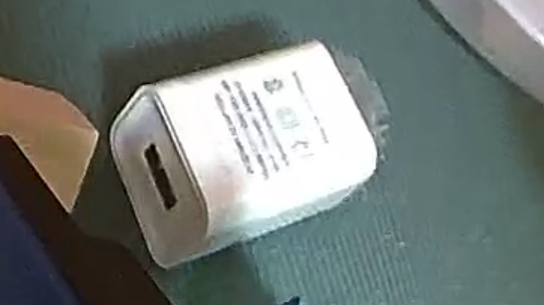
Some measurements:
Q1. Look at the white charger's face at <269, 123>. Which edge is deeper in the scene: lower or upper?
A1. Upper

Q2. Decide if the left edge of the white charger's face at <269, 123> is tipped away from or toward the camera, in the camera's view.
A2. Toward

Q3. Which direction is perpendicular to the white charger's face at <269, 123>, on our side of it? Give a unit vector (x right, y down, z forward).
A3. x=0.51, y=-0.45, z=-0.73

